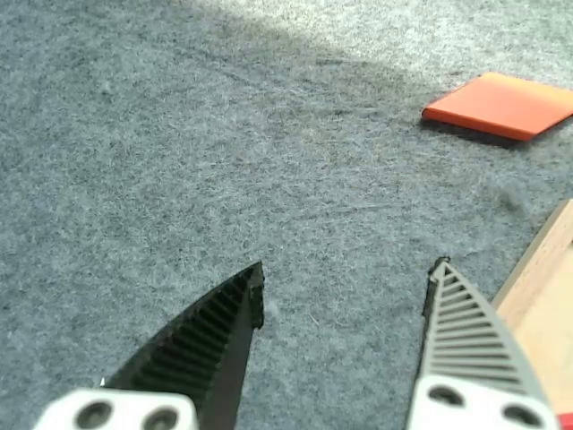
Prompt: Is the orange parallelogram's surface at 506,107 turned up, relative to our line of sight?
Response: yes

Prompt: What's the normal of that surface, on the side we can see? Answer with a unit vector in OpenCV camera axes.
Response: [-0.02, -0.21, -0.98]

